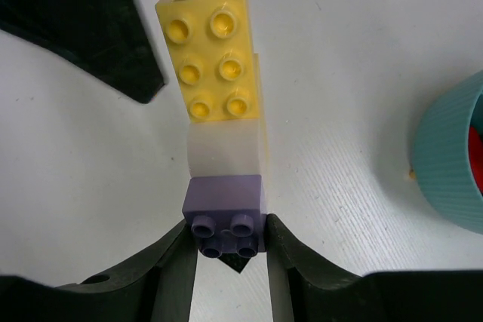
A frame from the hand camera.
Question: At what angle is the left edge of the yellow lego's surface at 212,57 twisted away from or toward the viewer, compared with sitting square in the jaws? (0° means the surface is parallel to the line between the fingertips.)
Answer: 2° away

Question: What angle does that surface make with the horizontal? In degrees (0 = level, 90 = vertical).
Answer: 42°

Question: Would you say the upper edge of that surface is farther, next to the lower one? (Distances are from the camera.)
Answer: no

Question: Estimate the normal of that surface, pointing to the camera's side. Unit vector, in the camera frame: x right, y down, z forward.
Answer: x=-0.04, y=0.59, z=-0.80

